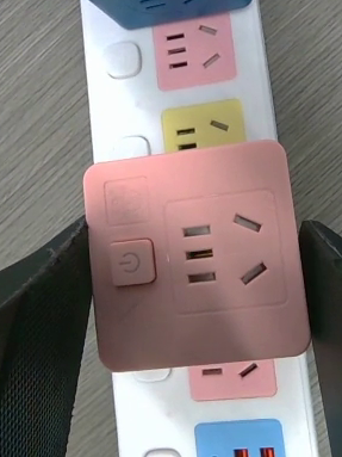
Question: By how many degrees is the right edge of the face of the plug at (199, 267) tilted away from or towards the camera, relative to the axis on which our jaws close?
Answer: 6 deg towards the camera

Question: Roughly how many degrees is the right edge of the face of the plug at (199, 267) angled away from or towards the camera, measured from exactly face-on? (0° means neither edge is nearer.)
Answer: 8 deg towards the camera

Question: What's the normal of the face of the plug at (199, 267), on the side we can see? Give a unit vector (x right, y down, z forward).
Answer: (-0.19, 0.03, -0.98)

